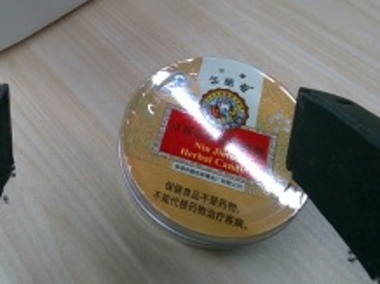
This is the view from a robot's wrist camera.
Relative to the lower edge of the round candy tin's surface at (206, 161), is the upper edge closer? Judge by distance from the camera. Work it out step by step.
Normal (right, down, forward): (0.14, -0.40, -0.91)
Result: No.

